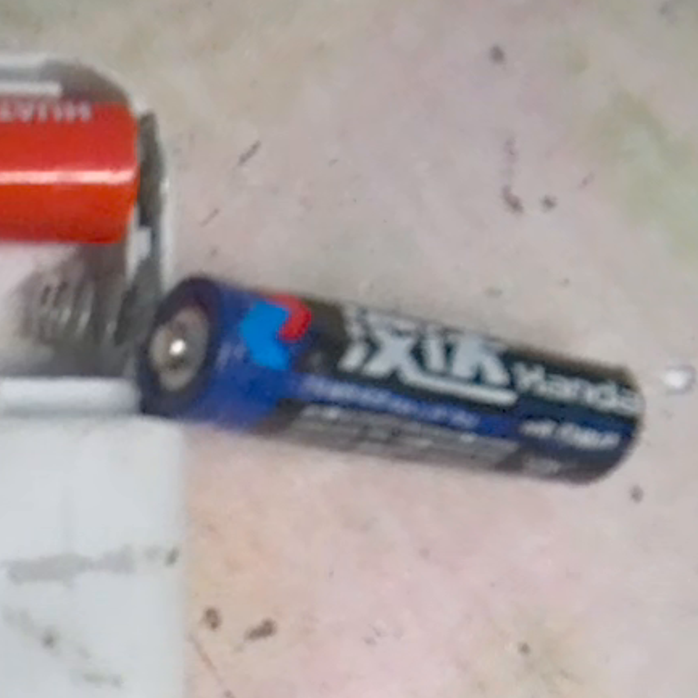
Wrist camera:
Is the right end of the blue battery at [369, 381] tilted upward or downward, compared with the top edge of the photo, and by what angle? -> 12 deg down.
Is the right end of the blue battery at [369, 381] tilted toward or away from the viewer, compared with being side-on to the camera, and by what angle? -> 31 deg away.
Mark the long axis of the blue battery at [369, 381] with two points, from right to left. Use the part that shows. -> [639, 436] and [140, 334]
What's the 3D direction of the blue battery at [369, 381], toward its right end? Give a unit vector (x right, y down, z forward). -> [0.85, 0.22, 0.48]
